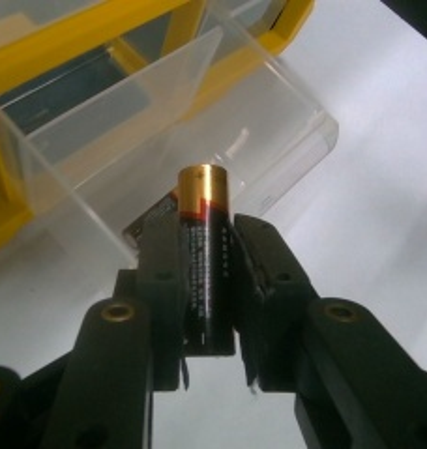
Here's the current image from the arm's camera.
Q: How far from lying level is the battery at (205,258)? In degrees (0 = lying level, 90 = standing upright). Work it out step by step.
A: Ends: lower (210,354); upper (201,165)
Axis, upper to lower (right, down, forward): (0.05, 0.99, -0.15)
Up: (0.32, -0.37, -0.87)
Result: 13°
